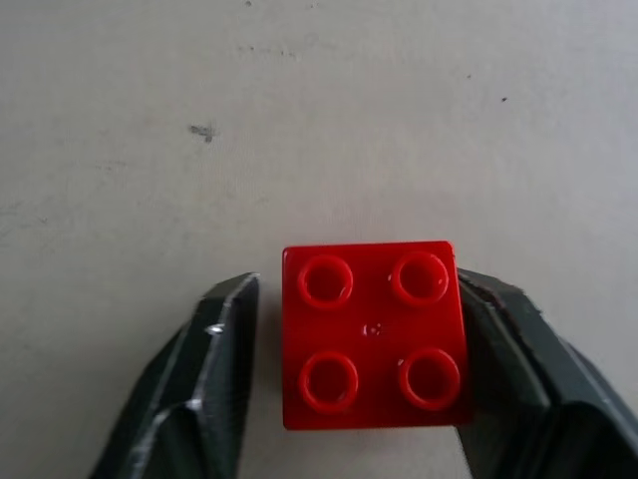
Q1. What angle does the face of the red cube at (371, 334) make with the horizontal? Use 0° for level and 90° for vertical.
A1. 8°

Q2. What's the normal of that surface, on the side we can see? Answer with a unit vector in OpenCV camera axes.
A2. x=-0.13, y=-0.29, z=-0.95

